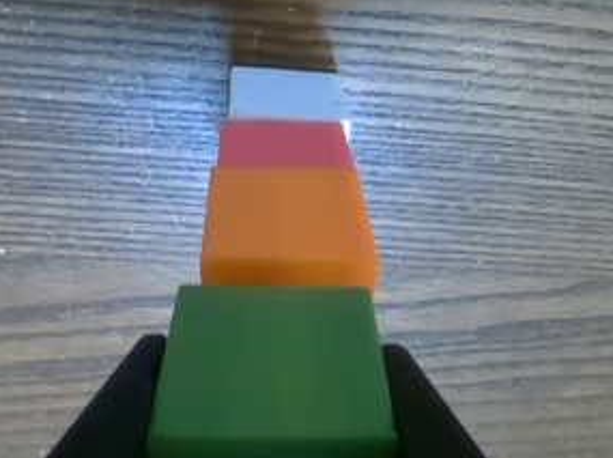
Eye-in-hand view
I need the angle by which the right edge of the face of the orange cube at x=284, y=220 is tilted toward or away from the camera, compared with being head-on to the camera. 2 degrees away
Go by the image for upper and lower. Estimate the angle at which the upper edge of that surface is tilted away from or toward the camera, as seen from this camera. 53 degrees away
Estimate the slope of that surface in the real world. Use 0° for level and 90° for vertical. 86 degrees
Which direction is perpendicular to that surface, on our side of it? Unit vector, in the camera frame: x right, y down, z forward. [0.04, -0.79, -0.61]
